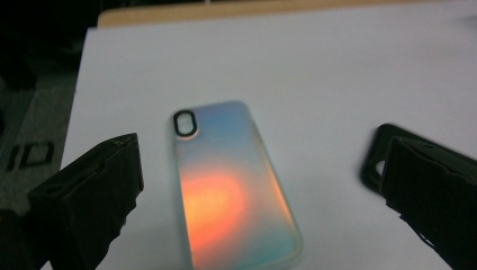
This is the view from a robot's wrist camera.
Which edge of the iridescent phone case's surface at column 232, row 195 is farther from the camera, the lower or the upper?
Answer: the upper edge
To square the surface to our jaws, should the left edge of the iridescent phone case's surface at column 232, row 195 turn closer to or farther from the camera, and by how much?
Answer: turn it 3 degrees farther from the camera
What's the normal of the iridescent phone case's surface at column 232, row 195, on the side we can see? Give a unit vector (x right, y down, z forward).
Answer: (0.05, -0.63, -0.78)
